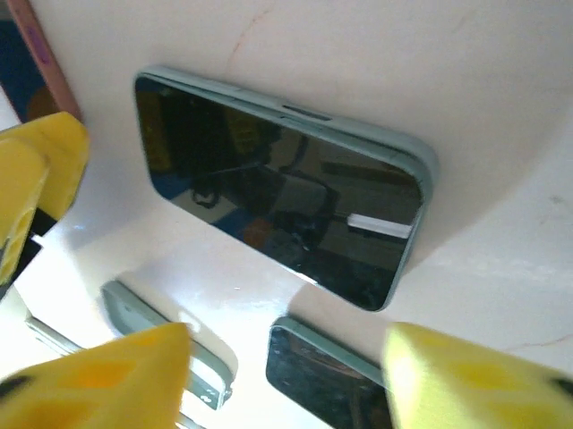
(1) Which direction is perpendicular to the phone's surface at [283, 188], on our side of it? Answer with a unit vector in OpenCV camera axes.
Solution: x=-0.56, y=0.45, z=-0.70
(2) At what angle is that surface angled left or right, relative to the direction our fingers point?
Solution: left by 34 deg
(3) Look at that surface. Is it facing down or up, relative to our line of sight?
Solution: down
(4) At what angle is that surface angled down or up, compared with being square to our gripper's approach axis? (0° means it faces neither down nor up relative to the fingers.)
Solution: down by 6 deg
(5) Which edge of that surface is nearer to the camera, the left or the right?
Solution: the right edge
